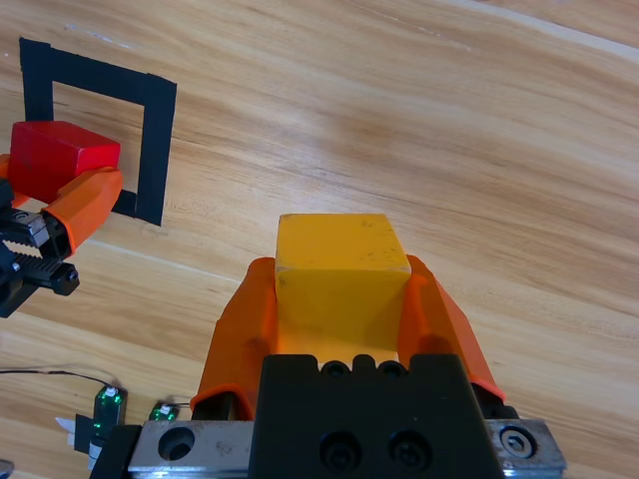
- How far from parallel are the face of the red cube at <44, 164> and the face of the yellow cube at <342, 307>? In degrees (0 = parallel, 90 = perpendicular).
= 11 deg
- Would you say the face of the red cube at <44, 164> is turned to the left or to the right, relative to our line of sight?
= left
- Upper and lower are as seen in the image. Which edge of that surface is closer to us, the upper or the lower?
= upper
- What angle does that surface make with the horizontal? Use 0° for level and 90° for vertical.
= 3 deg
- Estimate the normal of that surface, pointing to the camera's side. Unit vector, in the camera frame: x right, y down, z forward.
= (-0.11, 0.35, -0.93)
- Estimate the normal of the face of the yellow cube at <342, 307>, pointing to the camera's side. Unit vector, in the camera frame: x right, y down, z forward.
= (0.02, 0.49, -0.87)
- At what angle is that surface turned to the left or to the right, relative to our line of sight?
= right by 5 deg
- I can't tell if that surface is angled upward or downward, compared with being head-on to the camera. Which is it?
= down
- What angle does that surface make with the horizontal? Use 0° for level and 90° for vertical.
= 8 deg
